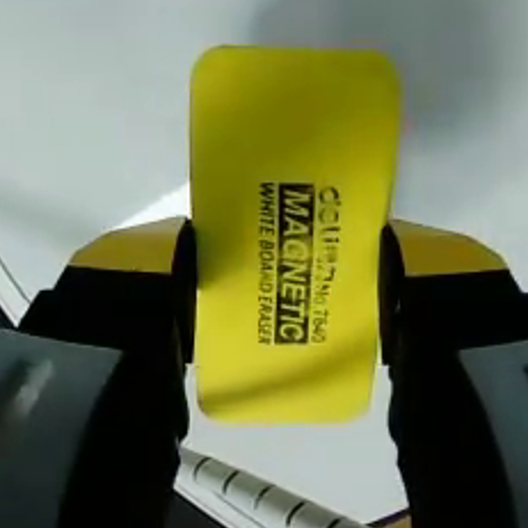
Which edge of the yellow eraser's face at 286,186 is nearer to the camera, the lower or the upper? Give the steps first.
Normal (right, down, forward): (-0.02, 0.31, -0.95)
Result: Upper.

